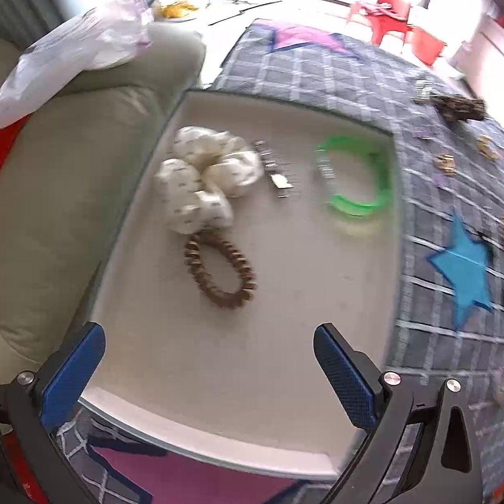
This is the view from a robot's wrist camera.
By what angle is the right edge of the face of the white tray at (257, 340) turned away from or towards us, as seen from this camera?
4 deg away.
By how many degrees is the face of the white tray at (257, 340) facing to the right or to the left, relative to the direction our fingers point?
9 deg left.
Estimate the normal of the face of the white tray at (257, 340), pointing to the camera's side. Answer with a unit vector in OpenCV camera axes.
(0.04, -0.25, -0.97)
